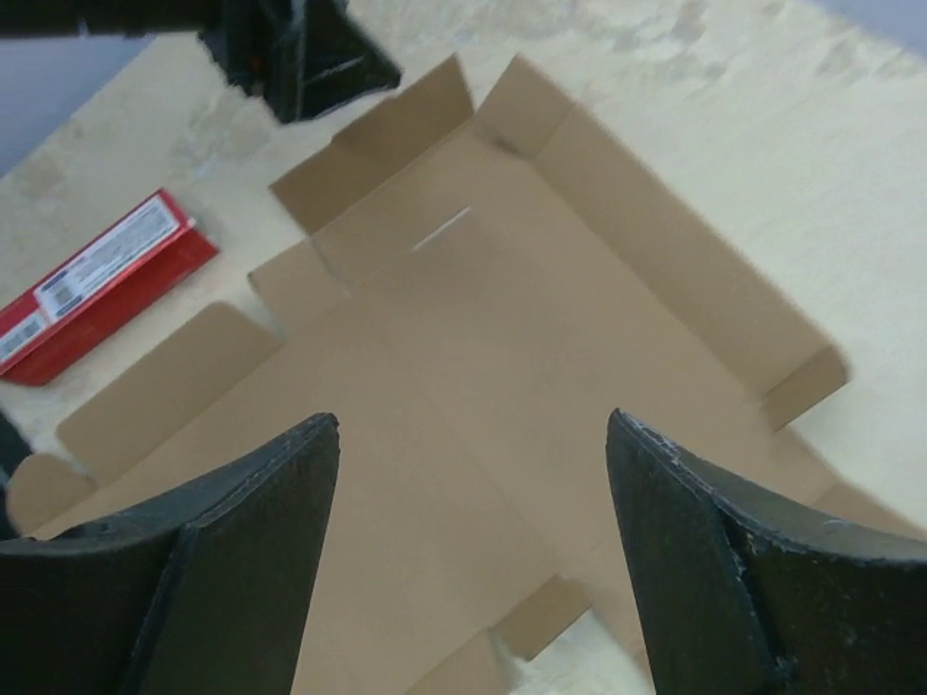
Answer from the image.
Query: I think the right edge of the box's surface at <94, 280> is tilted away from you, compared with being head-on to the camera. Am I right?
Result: no
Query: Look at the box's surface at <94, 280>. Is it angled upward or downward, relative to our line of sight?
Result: upward
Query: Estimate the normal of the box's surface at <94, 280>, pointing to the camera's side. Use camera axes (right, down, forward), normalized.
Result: (-0.11, -0.24, -0.96)
